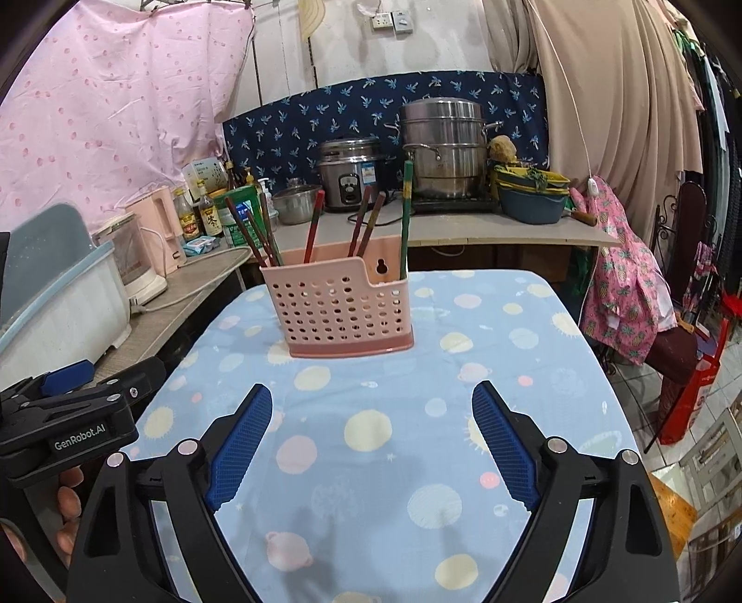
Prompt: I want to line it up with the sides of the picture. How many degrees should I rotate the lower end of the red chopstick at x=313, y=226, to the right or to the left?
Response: turn it right by 12°

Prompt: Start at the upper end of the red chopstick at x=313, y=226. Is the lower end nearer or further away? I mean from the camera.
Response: further away

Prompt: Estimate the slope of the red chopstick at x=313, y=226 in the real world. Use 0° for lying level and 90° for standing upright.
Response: 64°

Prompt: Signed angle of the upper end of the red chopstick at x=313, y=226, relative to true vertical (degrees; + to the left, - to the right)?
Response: -22

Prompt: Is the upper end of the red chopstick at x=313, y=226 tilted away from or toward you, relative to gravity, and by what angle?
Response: toward by 15°

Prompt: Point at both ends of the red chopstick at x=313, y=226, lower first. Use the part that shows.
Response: x=306, y=263 and x=322, y=188

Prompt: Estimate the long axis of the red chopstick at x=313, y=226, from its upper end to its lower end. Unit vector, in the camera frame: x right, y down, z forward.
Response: [-0.29, 0.74, 0.61]

